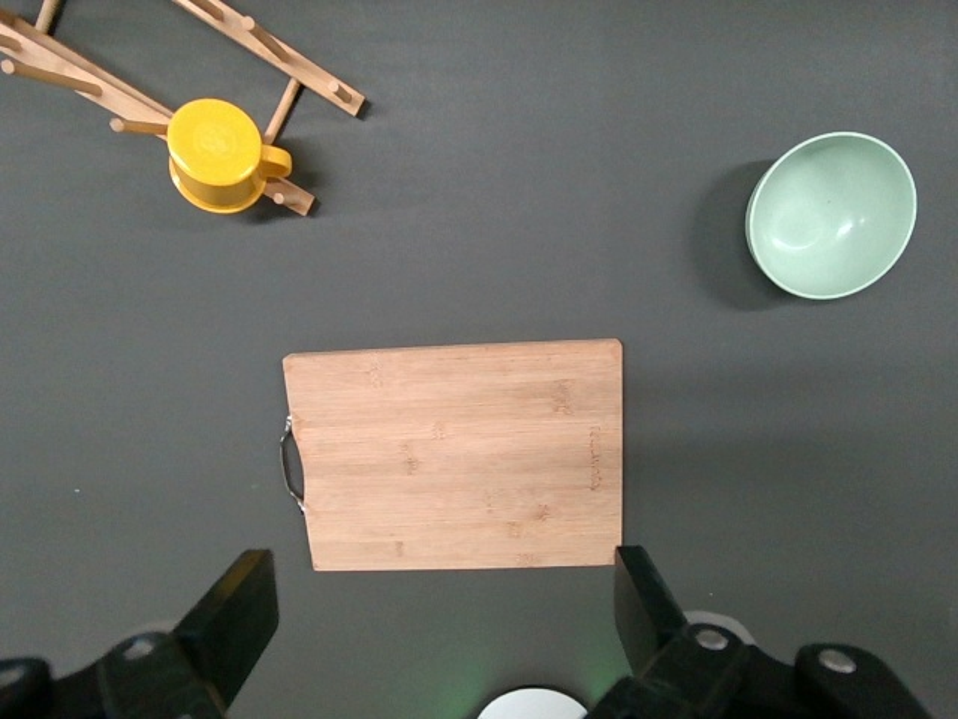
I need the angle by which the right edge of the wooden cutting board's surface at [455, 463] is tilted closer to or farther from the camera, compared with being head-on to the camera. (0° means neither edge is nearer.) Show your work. Normal (right, down, forward): x=-0.07, y=0.23, z=-0.97
Result: 7 degrees closer to the camera
